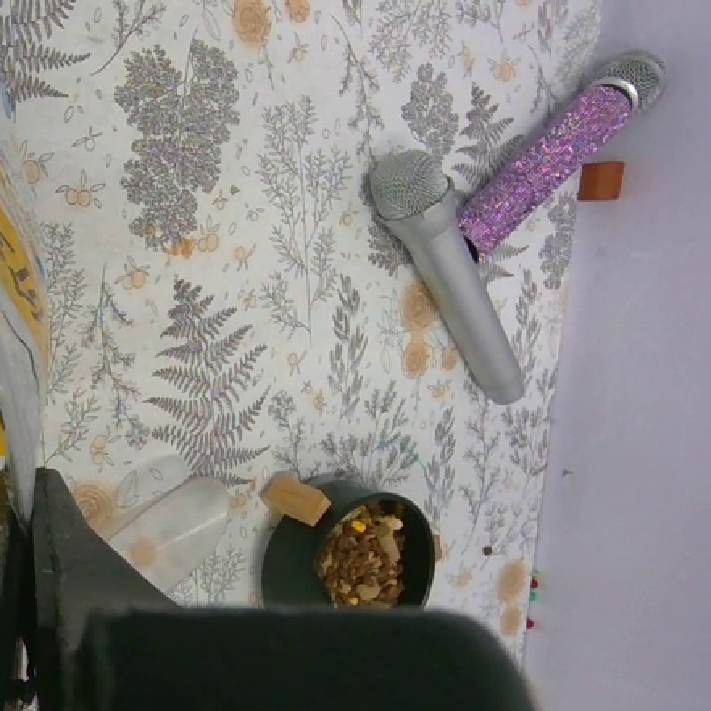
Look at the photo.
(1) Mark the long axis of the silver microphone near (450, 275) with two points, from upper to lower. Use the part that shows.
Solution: (394, 152) and (508, 402)
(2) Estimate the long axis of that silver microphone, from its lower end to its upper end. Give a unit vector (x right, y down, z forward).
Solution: (-0.37, -0.67, -0.64)
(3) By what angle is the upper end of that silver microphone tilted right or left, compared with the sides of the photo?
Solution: Left by 25 degrees
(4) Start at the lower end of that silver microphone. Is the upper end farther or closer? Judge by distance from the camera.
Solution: Closer
